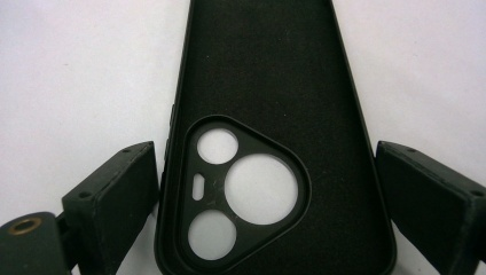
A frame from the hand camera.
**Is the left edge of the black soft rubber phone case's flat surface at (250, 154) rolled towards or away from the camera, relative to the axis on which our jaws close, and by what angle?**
1 degree away

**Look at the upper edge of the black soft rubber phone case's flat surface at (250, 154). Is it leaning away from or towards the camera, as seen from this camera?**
away

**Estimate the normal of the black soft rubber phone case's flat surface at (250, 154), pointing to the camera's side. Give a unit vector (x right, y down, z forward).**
x=-0.01, y=-0.43, z=-0.90

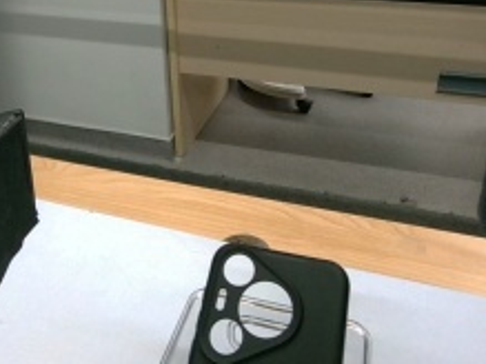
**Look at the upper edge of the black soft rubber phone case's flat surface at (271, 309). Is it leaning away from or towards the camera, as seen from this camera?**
away

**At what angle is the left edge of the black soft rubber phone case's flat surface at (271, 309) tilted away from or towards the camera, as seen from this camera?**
3 degrees away

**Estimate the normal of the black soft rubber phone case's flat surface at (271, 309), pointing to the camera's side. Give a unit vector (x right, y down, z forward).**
x=-0.10, y=-0.45, z=-0.89

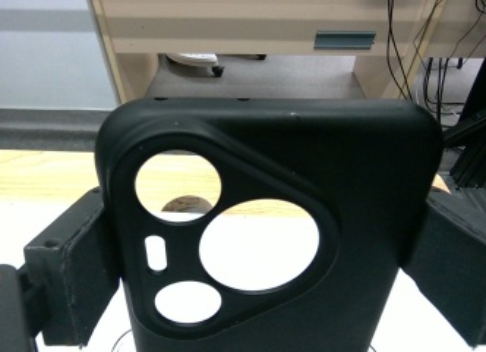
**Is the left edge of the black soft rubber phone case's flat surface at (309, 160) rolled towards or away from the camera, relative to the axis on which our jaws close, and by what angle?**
4 degrees towards

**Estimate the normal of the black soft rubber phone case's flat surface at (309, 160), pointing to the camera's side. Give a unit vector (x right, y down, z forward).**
x=0.10, y=0.40, z=-0.91

